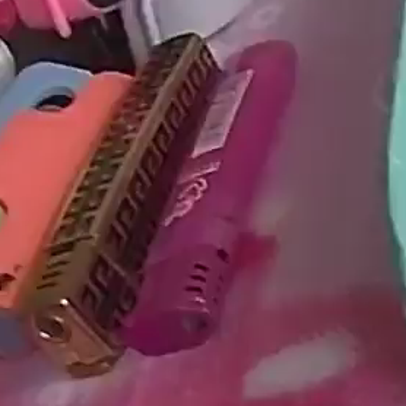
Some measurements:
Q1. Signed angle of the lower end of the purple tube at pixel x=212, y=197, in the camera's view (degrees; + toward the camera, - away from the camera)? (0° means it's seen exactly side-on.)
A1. 44

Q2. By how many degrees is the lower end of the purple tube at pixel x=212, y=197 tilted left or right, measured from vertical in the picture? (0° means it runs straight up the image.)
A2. 19 degrees left

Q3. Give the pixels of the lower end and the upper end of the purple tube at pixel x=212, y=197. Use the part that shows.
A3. x=162, y=360 and x=275, y=39

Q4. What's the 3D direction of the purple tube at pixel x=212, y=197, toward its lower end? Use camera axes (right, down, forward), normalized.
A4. x=-0.24, y=0.70, z=-0.67

